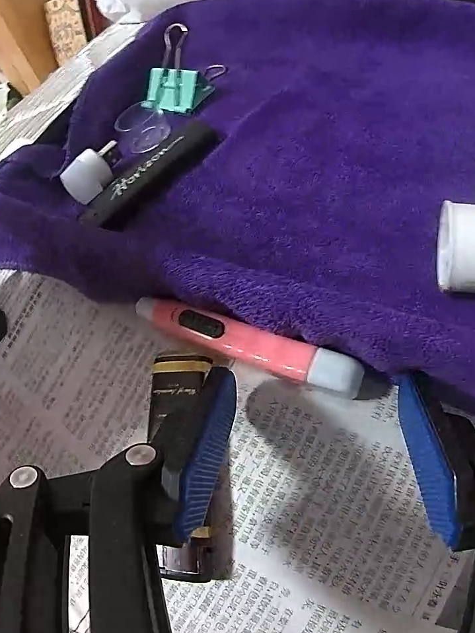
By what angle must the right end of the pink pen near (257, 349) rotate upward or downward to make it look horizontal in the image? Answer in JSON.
{"turn": "up", "degrees": 19}
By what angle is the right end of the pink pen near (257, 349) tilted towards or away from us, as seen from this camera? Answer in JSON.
{"direction": "towards", "degrees": 27}
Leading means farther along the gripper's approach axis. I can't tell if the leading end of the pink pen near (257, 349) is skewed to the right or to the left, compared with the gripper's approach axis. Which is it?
left
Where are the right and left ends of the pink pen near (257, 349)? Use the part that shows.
(380, 388) and (136, 305)
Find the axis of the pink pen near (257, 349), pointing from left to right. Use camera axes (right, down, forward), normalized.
(0.84, 0.27, -0.48)
